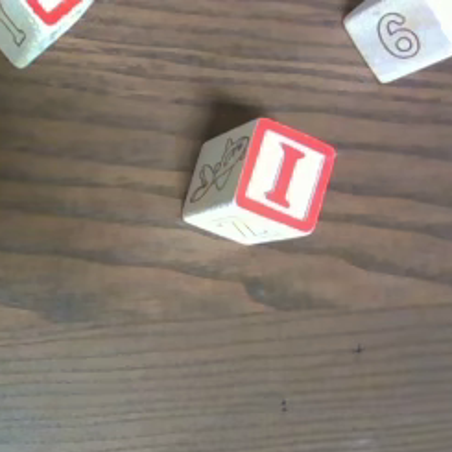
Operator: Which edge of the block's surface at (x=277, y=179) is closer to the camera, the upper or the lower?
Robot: Lower
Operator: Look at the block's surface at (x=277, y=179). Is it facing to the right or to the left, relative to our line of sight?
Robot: Right
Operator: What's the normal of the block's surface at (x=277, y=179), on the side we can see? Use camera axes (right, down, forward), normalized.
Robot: [0.56, -0.14, -0.82]
